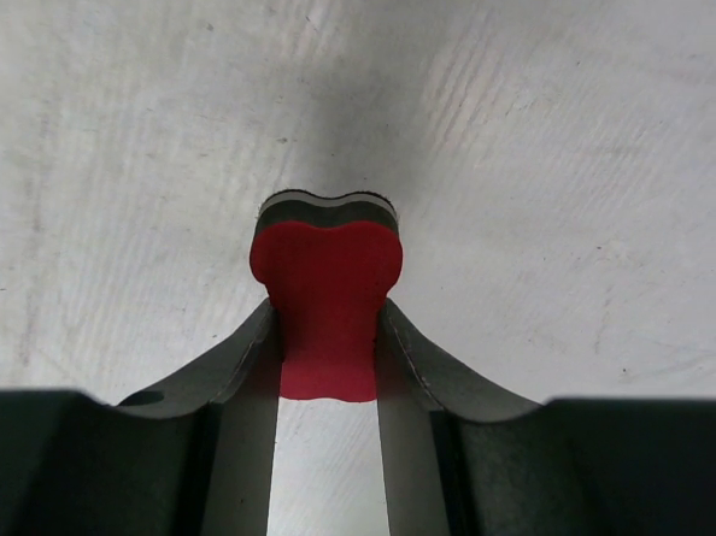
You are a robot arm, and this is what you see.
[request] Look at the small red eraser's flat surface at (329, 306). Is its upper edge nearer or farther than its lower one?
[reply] Nearer
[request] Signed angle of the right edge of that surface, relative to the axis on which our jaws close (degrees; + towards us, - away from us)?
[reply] 1
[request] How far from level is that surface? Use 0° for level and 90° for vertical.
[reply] 10 degrees
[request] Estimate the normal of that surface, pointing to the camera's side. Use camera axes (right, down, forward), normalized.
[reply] x=0.02, y=0.63, z=-0.77
